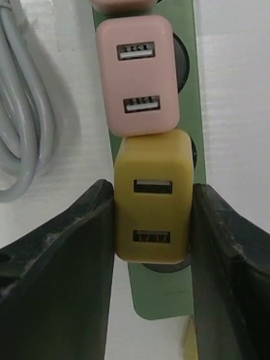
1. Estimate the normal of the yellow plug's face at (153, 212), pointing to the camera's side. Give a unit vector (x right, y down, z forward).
(-0.07, 0.33, -0.94)
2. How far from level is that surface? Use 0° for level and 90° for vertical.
6°.
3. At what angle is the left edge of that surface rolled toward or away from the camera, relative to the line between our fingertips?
0°.
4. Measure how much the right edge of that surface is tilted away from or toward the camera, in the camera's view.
1° toward.
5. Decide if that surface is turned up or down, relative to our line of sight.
Down.
